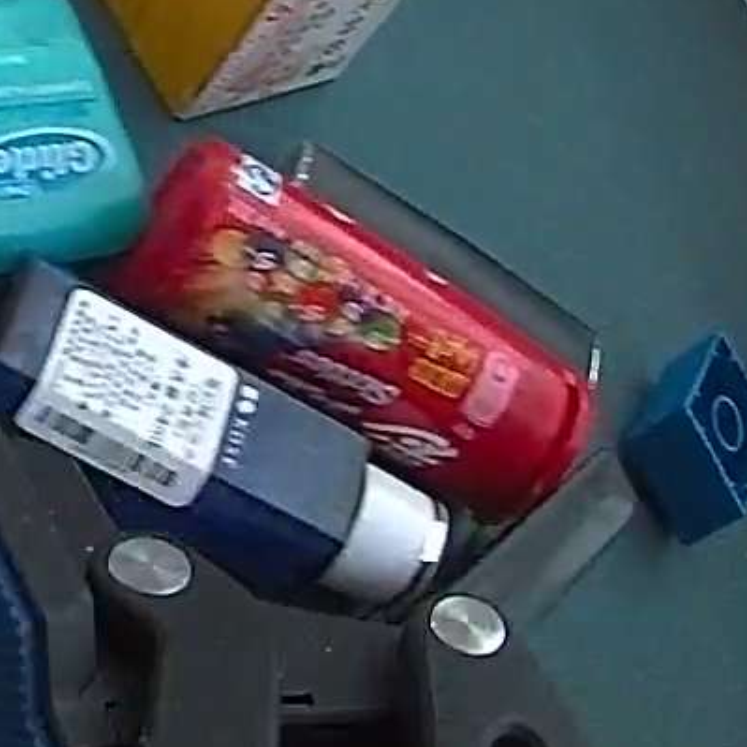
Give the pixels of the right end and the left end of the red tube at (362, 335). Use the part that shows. (566, 474) and (149, 199)
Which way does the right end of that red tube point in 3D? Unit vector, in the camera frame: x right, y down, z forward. (0.76, 0.47, 0.45)
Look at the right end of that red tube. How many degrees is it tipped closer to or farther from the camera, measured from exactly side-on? 27 deg farther
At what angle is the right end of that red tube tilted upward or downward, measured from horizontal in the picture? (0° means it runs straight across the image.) 33 deg down
